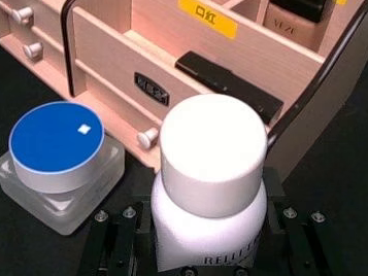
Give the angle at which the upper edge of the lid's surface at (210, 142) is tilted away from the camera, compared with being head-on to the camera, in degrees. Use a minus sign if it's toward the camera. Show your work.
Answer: Normal (right, down, forward): x=-0.05, y=-0.60, z=-0.80
Result: 36
